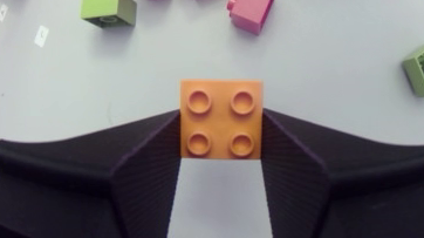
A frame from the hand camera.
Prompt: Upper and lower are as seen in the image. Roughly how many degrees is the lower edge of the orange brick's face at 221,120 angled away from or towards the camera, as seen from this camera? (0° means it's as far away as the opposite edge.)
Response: 5° towards

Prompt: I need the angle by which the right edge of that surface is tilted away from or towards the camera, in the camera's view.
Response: 2° towards

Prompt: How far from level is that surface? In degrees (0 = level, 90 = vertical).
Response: 11°

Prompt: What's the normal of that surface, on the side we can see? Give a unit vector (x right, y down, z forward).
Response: x=-0.07, y=-0.09, z=-0.99

